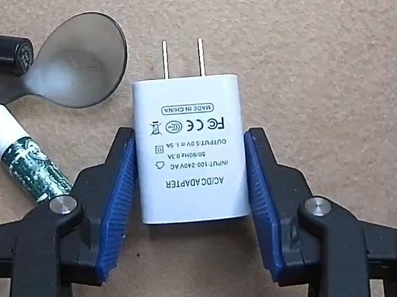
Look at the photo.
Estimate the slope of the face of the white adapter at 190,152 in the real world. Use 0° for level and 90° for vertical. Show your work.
Normal (right, down, forward): x=0.02, y=-0.02, z=-1.00
Up: x=0.00, y=-0.08, z=-1.00
Result: 3°.
